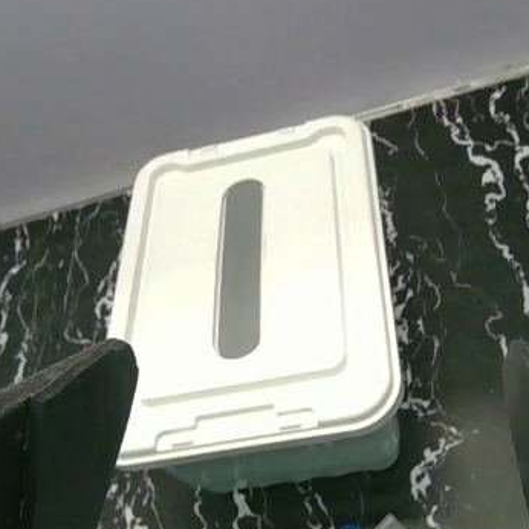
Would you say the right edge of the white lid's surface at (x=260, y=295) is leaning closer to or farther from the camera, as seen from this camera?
closer
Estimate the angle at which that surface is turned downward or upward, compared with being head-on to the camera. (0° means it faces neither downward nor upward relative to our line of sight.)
35 degrees up
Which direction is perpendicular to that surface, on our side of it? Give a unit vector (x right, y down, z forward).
(-0.33, -0.58, -0.75)
